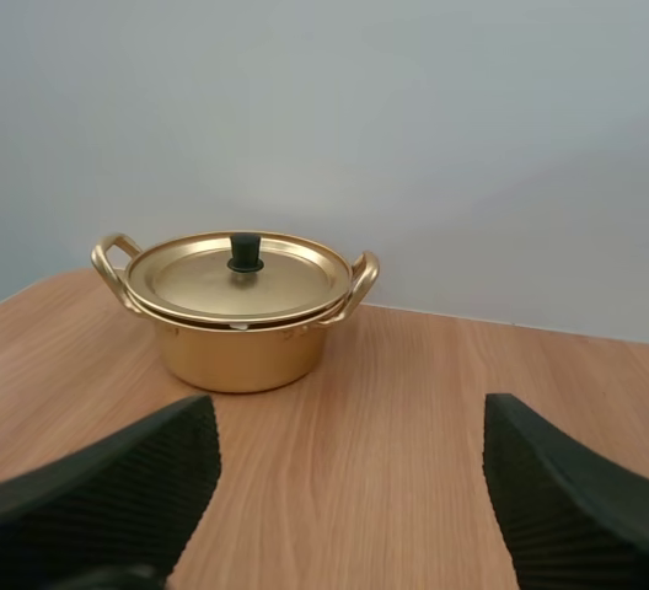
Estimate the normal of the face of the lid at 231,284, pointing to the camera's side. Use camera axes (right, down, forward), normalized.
x=0.04, y=-0.88, z=-0.47
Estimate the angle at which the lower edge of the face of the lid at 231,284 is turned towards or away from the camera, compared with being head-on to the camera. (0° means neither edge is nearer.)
63 degrees towards
